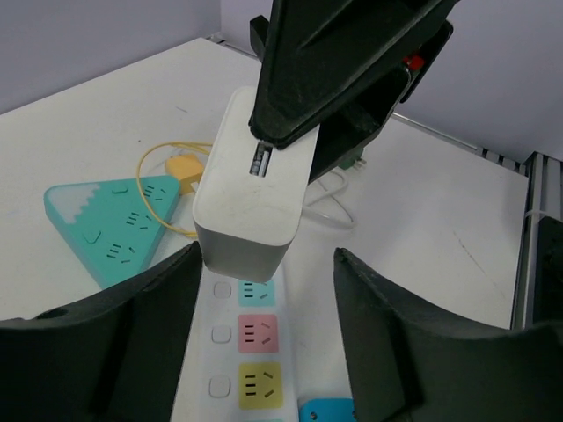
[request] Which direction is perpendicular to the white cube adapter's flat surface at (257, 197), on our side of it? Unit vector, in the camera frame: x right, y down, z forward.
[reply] [0.12, -0.35, -0.93]
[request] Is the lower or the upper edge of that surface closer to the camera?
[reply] the lower edge
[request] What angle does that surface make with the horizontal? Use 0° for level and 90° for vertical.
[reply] 21°
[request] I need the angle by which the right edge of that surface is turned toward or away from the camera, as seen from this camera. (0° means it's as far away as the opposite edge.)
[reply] away from the camera by 4°
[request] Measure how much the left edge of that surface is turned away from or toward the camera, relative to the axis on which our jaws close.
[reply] toward the camera by 7°
